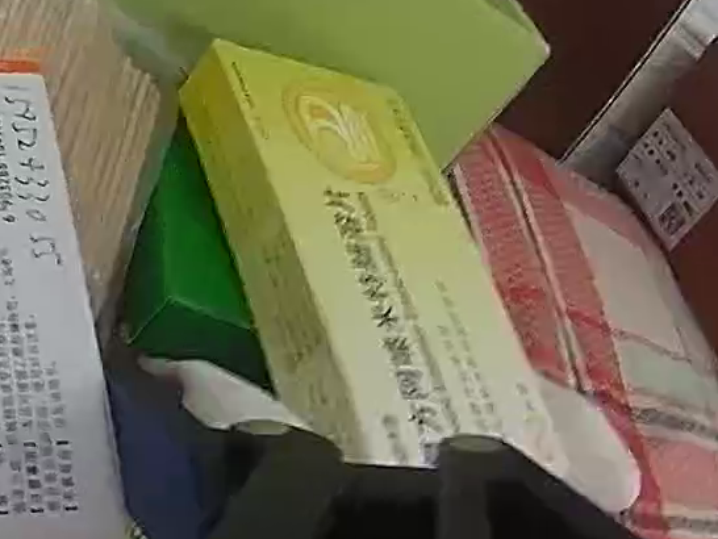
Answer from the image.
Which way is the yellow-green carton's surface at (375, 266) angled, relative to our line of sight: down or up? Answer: Up
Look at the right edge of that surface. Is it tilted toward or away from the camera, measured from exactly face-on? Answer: Away
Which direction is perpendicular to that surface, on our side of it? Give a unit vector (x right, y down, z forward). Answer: [0.60, -0.57, -0.56]
